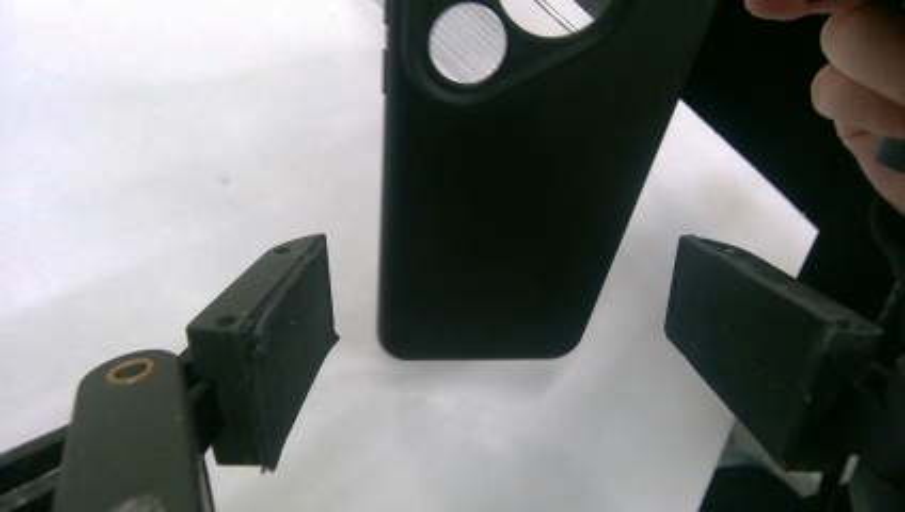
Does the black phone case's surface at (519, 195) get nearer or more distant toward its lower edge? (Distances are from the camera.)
More distant
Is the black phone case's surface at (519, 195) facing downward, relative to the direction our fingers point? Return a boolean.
True
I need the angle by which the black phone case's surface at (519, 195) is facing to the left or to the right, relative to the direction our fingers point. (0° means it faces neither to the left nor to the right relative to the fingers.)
To the right by 7 degrees
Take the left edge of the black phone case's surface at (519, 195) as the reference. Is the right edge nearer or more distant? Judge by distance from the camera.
More distant
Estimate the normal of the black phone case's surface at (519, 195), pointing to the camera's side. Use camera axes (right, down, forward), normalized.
x=0.12, y=0.61, z=-0.79
